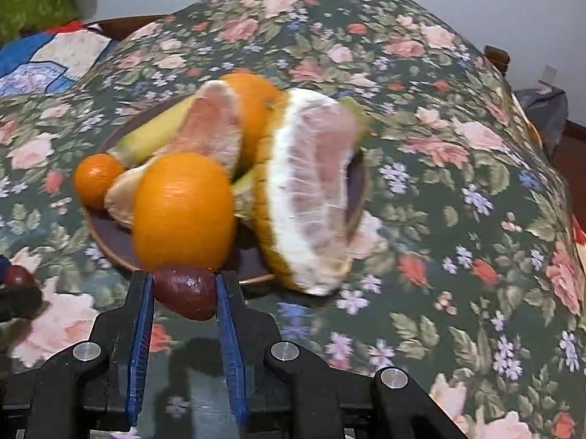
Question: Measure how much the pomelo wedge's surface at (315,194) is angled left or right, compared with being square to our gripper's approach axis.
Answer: 23 degrees right

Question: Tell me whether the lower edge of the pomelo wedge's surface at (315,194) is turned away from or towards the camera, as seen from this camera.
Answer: towards

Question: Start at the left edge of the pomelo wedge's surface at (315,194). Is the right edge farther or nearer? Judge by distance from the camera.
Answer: farther

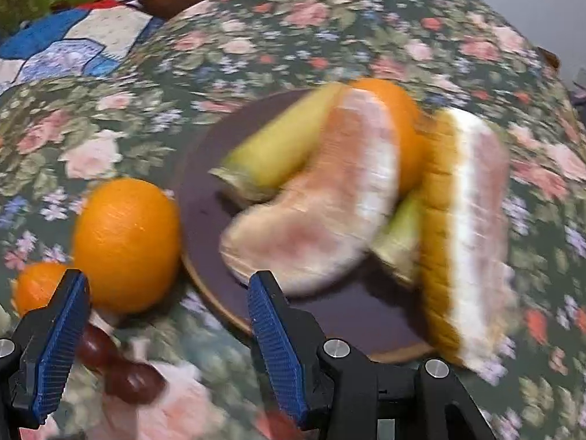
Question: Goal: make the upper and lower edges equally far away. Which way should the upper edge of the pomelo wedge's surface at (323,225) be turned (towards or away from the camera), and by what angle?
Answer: turn it 2 degrees away from the camera

